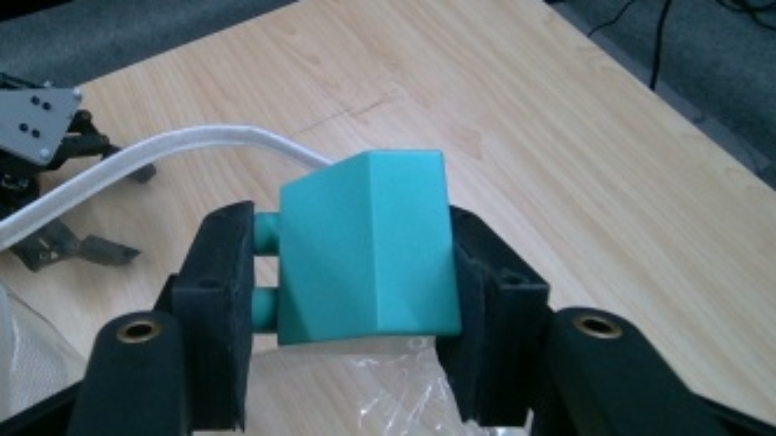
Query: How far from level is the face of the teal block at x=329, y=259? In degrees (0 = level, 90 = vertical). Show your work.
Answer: Normal (right, down, forward): x=-0.55, y=-0.20, z=-0.81
Up: x=0.13, y=-0.47, z=-0.87
Result: 43°.
